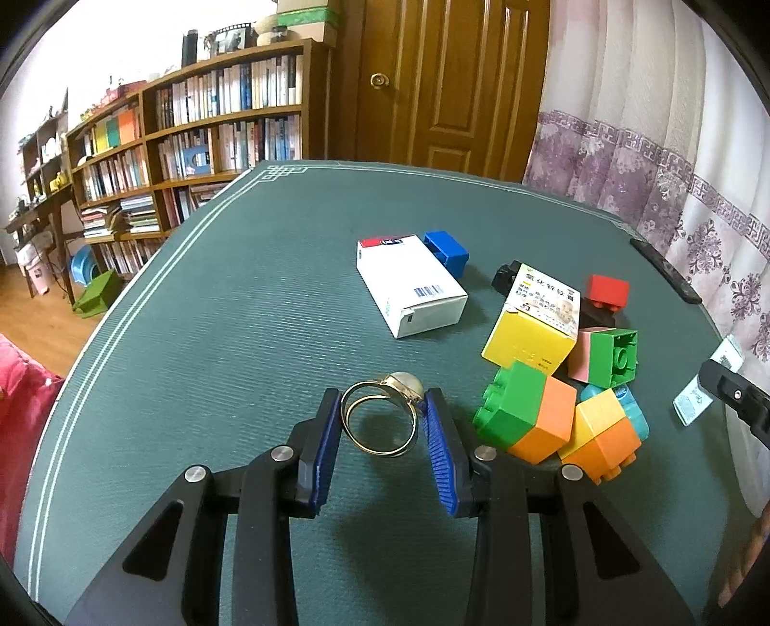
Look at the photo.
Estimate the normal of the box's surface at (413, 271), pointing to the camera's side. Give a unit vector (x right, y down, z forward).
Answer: (0.07, -0.71, -0.70)
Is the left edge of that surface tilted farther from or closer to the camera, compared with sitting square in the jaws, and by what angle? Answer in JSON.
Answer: {"direction": "closer", "degrees": 3}
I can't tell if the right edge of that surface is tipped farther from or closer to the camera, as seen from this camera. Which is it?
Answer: Farther.
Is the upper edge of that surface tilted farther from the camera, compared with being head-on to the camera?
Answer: Yep.
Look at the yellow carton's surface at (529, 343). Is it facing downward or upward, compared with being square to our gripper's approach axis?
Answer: Down.
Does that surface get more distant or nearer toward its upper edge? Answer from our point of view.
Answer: Nearer.
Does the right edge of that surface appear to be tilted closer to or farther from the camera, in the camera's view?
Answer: Closer.
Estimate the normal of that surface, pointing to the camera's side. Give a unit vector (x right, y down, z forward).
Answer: (-0.53, 0.55, -0.65)
